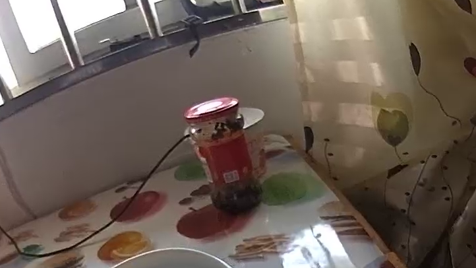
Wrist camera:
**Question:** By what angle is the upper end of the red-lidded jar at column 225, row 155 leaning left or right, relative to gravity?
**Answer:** 0°.

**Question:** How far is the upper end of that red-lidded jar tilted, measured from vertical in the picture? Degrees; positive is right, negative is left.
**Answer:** -17

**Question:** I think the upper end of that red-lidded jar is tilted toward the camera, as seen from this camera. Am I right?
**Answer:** Yes.

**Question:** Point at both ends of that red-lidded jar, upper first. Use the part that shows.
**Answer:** column 208, row 100 and column 242, row 211

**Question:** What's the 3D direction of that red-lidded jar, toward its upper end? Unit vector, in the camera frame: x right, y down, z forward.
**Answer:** x=-0.26, y=-0.92, z=-0.30

